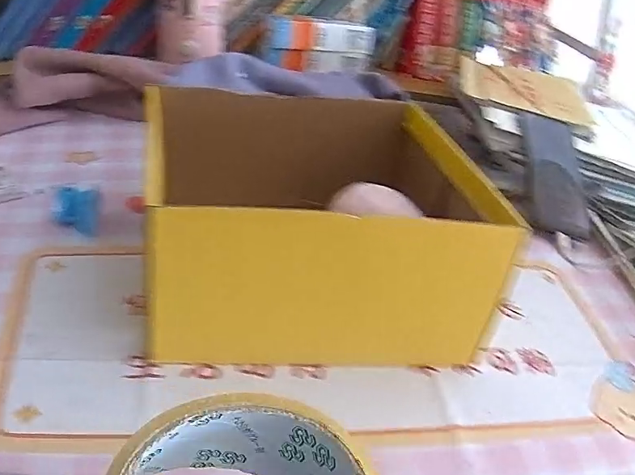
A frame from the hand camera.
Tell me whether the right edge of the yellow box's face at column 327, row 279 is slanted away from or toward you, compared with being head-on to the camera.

Away from me

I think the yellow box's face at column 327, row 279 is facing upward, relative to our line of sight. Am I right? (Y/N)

N

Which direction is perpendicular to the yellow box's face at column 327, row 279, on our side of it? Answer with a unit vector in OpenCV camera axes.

x=0.21, y=0.55, z=-0.81

